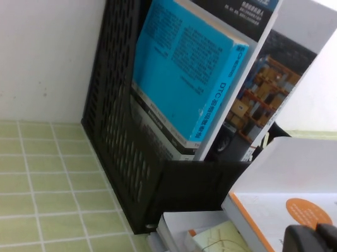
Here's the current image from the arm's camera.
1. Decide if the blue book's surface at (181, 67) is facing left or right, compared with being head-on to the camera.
left
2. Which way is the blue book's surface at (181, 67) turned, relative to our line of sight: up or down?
up
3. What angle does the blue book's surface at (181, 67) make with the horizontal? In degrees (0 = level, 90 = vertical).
83°
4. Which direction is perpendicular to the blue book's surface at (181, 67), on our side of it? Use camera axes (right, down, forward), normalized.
(-0.82, -0.11, -0.56)
